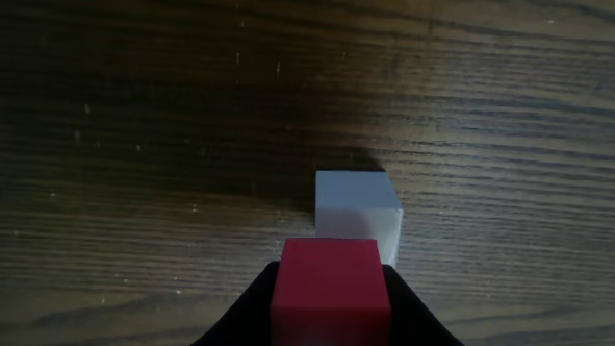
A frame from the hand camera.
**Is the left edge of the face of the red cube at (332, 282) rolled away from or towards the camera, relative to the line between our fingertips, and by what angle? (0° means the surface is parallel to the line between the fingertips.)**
0°

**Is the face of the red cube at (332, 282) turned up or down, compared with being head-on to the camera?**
Up

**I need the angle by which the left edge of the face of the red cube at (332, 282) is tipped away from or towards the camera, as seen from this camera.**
Towards by 3°

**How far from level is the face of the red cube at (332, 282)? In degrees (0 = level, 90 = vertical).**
89°

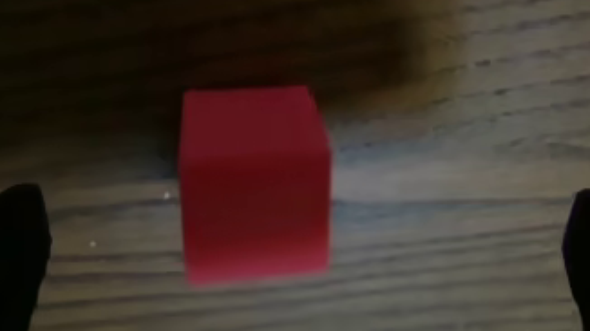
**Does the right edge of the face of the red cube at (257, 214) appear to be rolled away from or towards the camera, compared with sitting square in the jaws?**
Away

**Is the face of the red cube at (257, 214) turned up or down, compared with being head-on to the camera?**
Down

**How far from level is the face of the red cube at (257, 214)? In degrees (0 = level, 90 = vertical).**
5°

